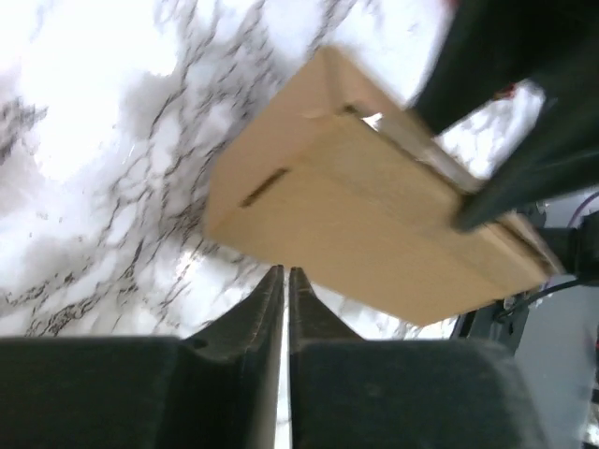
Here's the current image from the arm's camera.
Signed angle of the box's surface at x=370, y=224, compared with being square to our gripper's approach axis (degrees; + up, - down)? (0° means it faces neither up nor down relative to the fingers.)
-3
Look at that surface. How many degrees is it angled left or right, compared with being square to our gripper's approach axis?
Left by 2 degrees
